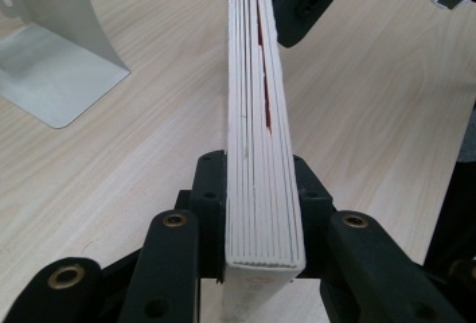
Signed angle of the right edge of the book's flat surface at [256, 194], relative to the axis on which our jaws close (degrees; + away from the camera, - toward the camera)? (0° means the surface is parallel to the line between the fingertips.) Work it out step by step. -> Normal (right, down, forward): x=0.06, y=-0.55, z=-0.83
Line between the fingertips: x=1.00, y=0.00, z=0.05
Result: 1
